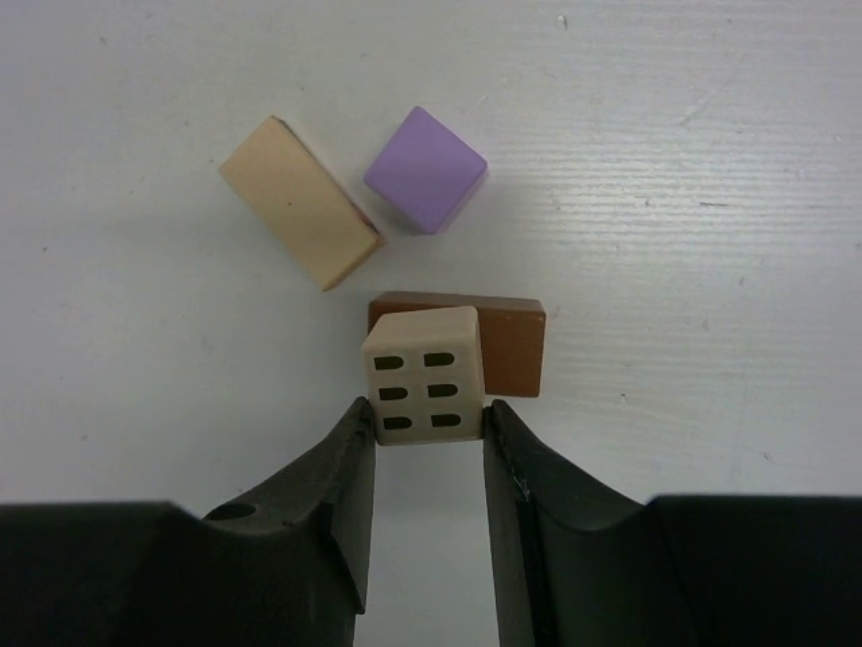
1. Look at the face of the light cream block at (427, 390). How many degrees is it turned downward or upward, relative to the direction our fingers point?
33 degrees up.
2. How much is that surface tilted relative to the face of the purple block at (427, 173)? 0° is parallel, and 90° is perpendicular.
5 degrees.
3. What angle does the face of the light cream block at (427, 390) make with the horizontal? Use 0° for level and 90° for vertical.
5 degrees.
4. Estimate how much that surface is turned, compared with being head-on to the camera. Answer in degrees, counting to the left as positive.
4
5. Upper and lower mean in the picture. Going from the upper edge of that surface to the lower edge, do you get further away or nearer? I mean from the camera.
Further away.
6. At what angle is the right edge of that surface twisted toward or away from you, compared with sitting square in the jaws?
3 degrees toward.
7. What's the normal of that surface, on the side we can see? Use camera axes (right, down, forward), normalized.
[-0.07, 0.25, -0.97]
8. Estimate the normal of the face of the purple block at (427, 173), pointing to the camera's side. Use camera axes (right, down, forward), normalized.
[-0.10, 0.16, -0.98]
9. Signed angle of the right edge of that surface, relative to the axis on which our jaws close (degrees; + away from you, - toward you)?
-5
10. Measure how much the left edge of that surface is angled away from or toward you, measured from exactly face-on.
6 degrees away.
